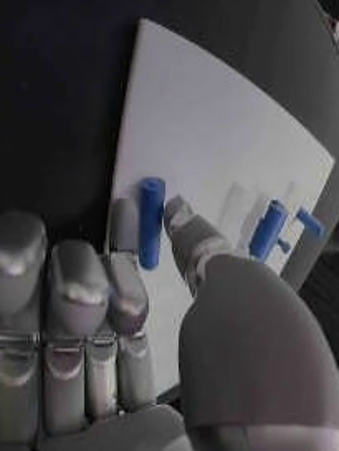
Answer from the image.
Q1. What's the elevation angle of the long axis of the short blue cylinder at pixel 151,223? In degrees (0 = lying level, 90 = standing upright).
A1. 6°

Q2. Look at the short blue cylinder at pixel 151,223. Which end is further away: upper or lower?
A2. the lower end

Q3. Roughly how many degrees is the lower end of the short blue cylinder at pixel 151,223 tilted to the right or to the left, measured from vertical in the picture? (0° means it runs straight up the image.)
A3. 2° to the left

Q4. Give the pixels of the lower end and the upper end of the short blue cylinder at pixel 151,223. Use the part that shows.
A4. 150,268 and 152,177

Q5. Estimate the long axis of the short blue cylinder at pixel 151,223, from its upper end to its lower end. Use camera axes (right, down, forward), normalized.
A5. [-0.08, 0.88, 0.47]

